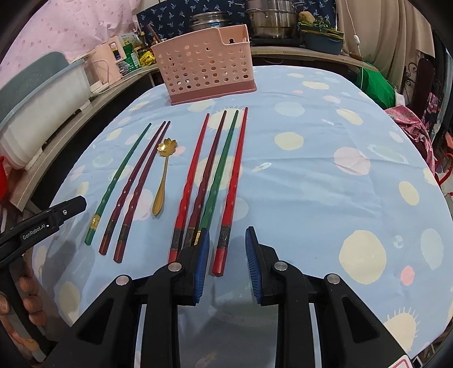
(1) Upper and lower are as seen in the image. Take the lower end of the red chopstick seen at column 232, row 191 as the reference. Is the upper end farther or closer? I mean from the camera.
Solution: farther
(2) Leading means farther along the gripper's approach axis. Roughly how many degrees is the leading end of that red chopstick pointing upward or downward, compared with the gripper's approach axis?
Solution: upward by 38°
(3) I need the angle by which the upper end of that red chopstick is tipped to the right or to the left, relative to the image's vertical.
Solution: to the right by 10°
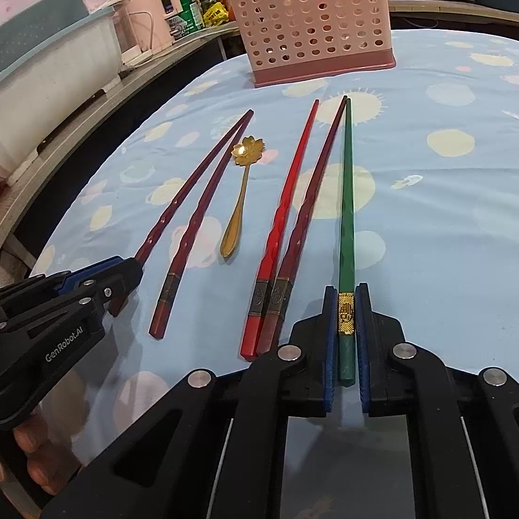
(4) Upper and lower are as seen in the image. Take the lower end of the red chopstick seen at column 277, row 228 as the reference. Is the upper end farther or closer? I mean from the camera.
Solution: farther
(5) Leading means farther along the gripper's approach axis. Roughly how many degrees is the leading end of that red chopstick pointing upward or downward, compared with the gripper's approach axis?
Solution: upward by 34°
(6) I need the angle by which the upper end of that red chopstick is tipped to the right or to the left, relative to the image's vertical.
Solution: to the right by 15°
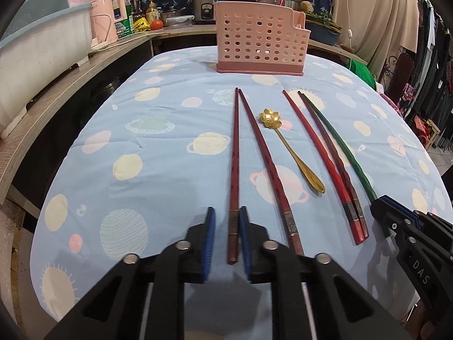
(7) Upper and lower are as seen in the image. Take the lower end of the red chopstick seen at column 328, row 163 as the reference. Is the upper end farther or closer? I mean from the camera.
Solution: farther
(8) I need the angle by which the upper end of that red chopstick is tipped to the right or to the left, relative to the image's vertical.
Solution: to the left by 27°
